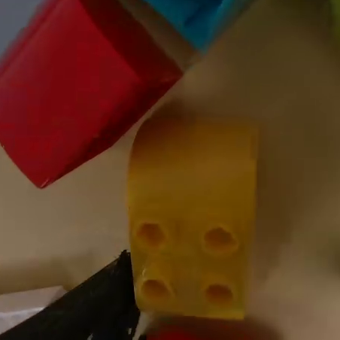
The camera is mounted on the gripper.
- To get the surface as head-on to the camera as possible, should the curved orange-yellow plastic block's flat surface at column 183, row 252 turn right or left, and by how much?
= turn it 14° right
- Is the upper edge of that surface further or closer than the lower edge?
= closer
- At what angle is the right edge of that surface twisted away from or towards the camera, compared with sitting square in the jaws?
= 3° towards
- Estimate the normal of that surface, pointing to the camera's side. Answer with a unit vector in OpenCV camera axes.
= [-0.26, 0.30, -0.92]
